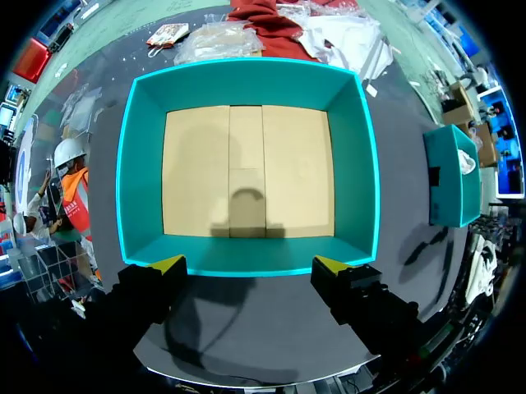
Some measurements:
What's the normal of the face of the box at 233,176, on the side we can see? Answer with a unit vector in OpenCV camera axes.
x=0.07, y=0.02, z=-1.00
